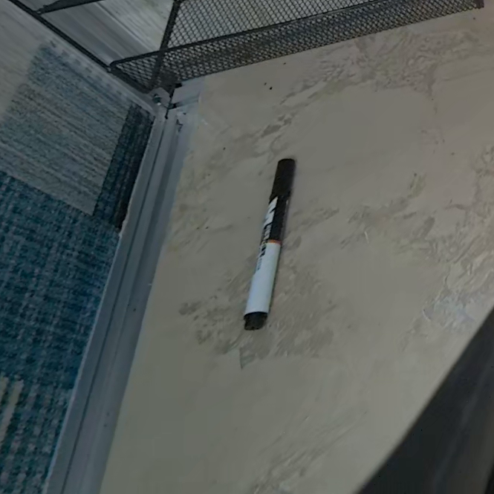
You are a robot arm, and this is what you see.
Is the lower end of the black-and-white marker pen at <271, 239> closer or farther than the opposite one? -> Closer.
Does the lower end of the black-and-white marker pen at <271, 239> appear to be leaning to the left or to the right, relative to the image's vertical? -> Left.
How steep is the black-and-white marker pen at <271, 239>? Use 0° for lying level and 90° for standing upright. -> 1 deg.
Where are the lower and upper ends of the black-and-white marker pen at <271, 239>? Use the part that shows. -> <253, 329> and <287, 158>
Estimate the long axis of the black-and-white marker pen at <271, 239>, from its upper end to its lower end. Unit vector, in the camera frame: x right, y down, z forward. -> x=-0.09, y=0.89, z=-0.44
